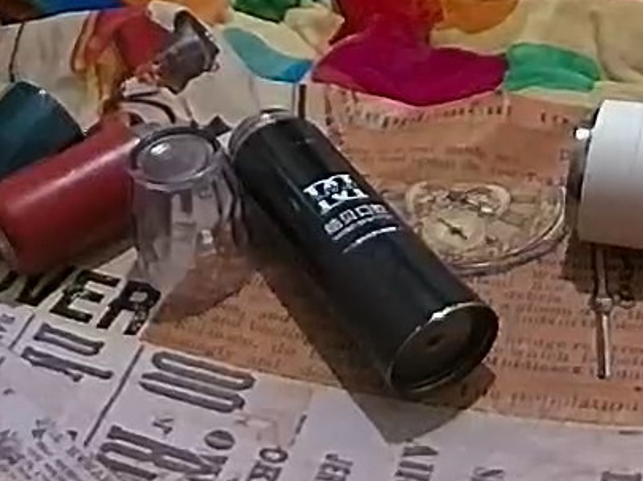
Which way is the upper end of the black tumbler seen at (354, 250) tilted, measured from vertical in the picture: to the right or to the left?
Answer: Left
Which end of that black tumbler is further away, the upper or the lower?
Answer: Upper
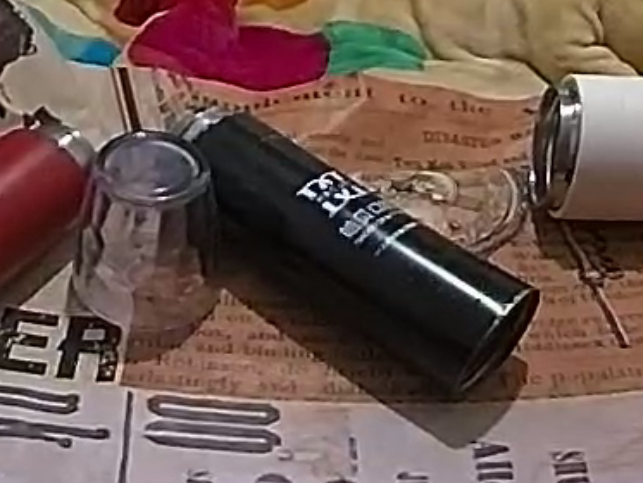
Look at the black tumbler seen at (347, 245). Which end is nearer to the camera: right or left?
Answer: Right
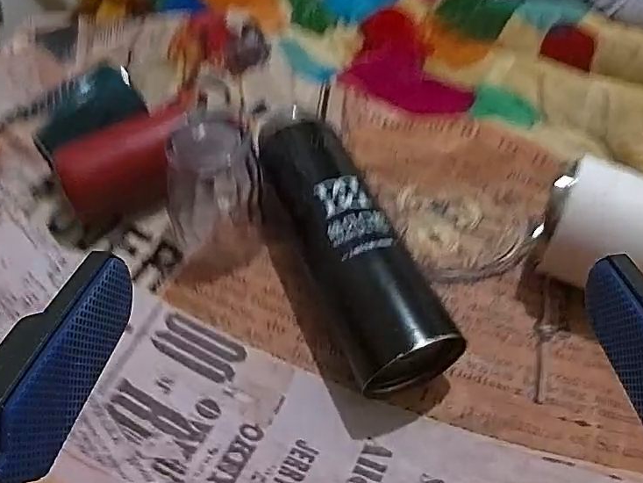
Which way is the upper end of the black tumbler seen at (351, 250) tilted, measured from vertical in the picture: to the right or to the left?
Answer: Left
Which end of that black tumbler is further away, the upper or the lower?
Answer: Upper
